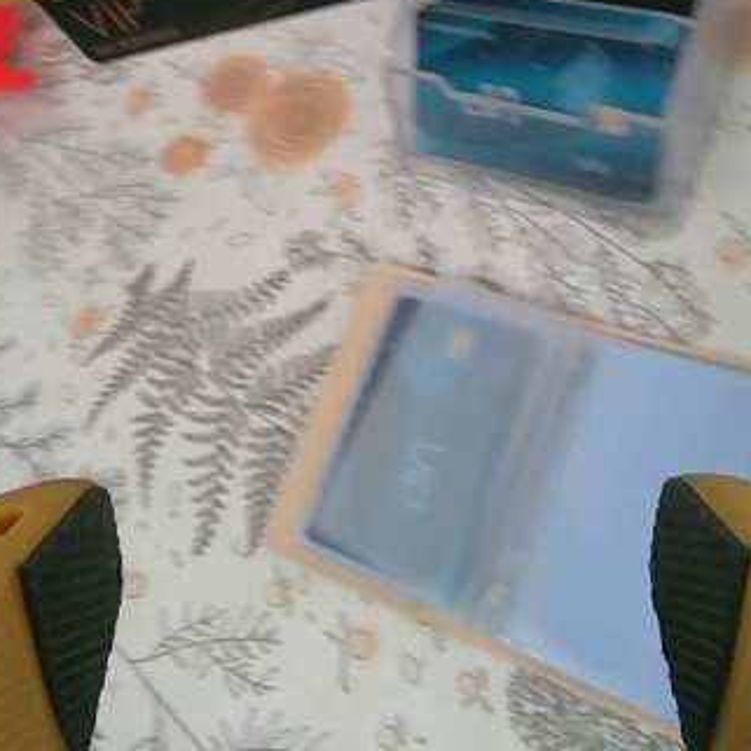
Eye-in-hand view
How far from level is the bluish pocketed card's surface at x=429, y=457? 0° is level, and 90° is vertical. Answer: 3 degrees
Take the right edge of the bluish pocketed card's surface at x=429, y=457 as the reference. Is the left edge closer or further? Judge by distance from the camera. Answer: further
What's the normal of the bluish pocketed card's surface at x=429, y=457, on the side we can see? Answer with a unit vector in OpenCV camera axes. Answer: (-0.39, -0.21, -0.90)
